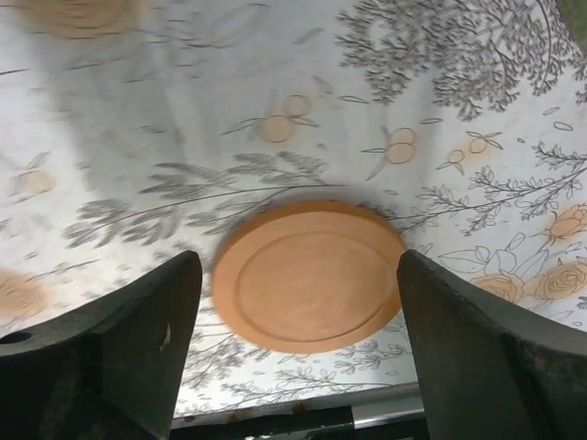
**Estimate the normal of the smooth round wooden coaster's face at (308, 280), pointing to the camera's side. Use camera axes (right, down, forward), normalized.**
x=0.08, y=0.58, z=-0.81

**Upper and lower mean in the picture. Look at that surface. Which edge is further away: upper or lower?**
Lower.

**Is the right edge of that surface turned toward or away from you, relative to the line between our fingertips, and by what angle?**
6 deg away.

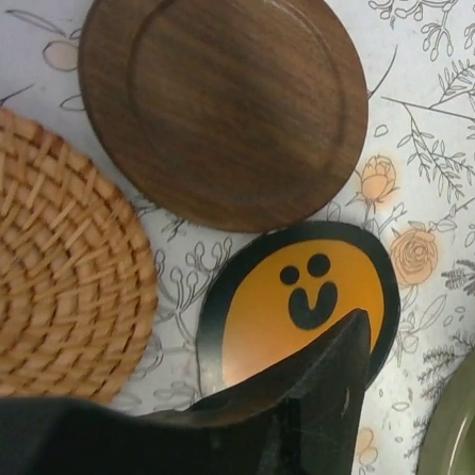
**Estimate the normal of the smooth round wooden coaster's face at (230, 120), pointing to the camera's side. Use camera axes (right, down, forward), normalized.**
x=0.23, y=0.13, z=-0.96

